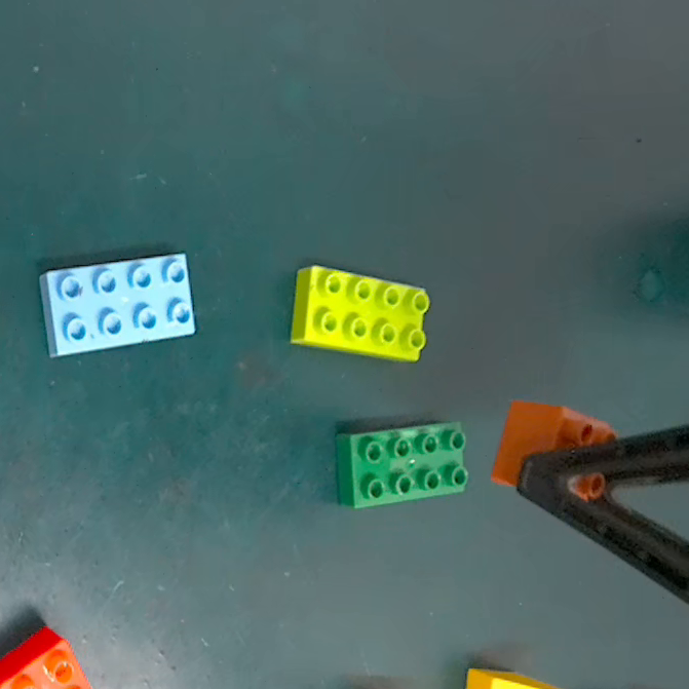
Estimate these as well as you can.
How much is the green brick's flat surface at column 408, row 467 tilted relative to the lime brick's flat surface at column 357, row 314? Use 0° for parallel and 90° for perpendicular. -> 4 degrees
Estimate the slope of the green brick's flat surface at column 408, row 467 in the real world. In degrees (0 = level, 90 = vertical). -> 3 degrees
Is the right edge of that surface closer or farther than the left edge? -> Farther
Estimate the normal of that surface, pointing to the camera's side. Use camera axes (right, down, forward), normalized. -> x=0.65, y=-0.11, z=-0.75
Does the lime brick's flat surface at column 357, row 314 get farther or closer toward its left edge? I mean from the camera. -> Closer
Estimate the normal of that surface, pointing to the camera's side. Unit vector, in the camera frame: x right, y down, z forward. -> x=0.70, y=-0.06, z=-0.71
